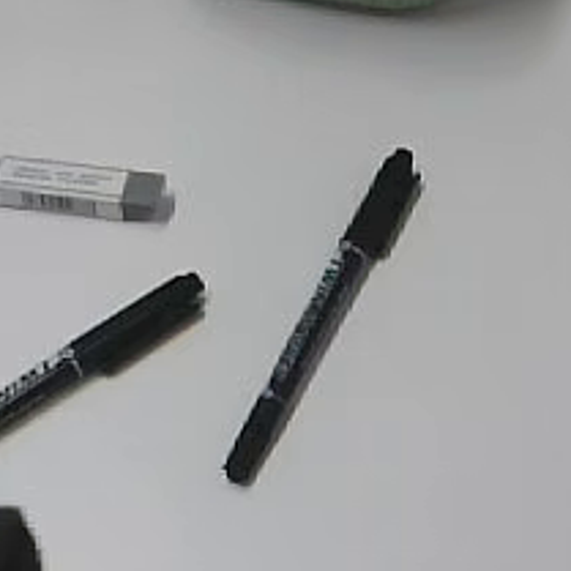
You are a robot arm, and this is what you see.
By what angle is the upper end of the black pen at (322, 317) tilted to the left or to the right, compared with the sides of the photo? 29 degrees right
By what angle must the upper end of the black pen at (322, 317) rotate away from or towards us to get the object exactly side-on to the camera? turn it 34 degrees towards us
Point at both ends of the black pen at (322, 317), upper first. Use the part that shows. (413, 154) and (230, 480)
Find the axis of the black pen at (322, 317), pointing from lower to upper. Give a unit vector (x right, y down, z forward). (0.43, -0.72, 0.55)
